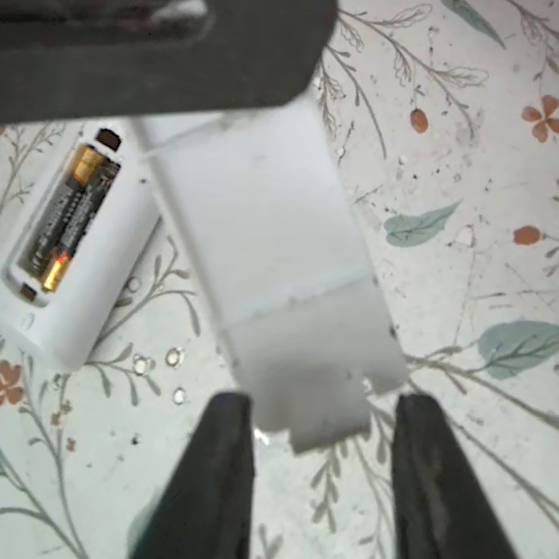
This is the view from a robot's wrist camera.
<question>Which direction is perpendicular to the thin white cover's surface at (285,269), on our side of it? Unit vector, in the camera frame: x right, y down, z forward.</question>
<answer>(-0.05, 0.45, -0.89)</answer>
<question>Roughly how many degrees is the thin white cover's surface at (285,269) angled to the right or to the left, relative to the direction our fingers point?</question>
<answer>0°</answer>
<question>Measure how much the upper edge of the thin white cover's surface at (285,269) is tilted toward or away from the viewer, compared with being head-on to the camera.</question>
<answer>26° toward</answer>
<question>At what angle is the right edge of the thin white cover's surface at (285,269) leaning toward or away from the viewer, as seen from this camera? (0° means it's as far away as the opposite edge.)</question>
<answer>3° toward</answer>
